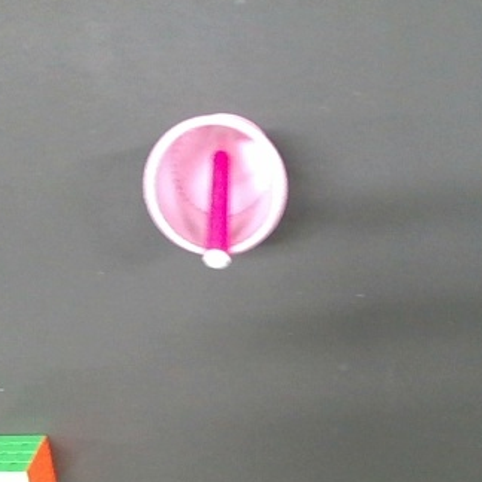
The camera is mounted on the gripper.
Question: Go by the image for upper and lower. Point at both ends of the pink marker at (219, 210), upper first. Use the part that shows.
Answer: (221, 150) and (216, 268)

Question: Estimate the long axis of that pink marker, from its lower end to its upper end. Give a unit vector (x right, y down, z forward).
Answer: x=0.01, y=-0.71, z=0.70

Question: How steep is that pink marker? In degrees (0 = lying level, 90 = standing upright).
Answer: 59 degrees

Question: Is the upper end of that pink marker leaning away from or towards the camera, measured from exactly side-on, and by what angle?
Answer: Away by 48 degrees

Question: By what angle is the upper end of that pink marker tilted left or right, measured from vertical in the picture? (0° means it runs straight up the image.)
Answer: Right by 3 degrees

